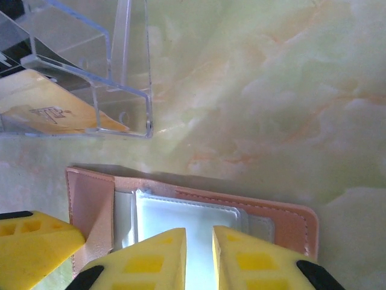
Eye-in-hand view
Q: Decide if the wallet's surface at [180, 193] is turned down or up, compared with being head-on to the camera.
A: Down
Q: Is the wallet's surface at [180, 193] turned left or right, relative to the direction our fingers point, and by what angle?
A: Left by 33 degrees
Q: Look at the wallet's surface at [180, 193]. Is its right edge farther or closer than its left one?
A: Closer
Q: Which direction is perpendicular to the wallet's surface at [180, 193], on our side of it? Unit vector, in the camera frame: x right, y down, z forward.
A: [-0.54, 0.08, -0.84]
